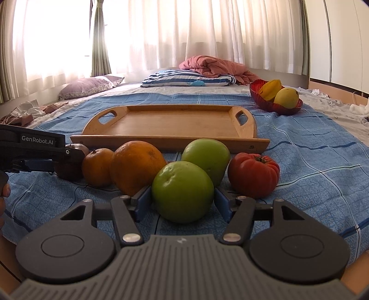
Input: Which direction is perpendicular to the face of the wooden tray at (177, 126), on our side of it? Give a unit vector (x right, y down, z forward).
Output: [-0.03, -0.88, -0.47]
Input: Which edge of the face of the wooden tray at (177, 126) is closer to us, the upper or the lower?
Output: The lower edge.
